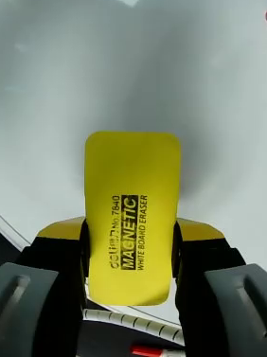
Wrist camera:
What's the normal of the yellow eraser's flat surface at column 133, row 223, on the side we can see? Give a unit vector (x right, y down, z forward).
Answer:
(-0.01, 0.09, -1.00)
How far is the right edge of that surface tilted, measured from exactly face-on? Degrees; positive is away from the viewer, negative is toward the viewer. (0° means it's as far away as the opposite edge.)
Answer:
0
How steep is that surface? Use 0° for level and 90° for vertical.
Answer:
4 degrees
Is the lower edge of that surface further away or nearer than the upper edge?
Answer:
further away
